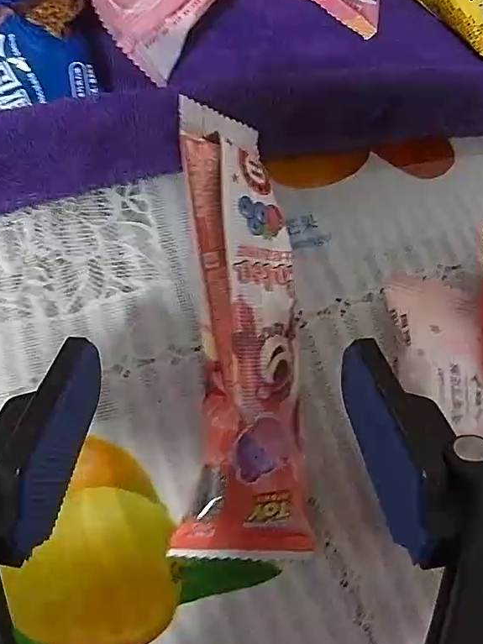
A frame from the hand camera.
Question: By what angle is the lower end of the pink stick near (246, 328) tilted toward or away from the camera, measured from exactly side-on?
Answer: 0°

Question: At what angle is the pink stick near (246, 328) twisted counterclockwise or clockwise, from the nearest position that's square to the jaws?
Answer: Counterclockwise by 5°

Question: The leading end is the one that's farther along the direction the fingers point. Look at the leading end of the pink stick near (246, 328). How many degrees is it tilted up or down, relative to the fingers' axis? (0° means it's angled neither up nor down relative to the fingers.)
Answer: Up by 62°

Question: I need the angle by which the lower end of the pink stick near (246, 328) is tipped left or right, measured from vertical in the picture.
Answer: Right by 4°

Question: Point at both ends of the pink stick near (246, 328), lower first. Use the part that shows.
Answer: (261, 559) and (227, 94)

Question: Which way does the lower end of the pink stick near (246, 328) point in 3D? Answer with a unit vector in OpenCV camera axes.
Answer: x=0.07, y=1.00, z=-0.02

